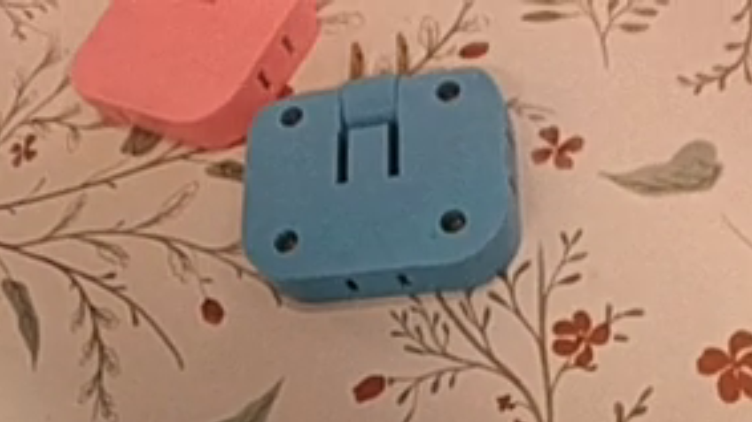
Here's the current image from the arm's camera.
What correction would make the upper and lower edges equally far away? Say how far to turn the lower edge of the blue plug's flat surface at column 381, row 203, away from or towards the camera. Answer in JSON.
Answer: {"turn": "away", "degrees": 29}
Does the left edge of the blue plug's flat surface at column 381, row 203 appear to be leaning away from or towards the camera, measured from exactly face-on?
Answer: Away.
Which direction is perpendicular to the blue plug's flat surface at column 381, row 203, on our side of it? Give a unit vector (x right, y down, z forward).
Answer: x=-0.32, y=-0.45, z=-0.84
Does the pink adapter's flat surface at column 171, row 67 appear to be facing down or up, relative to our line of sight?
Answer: Up.
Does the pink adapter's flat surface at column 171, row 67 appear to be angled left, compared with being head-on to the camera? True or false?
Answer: True.
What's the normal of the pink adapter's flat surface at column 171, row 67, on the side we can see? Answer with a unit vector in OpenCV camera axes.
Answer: x=-0.32, y=-0.44, z=-0.84
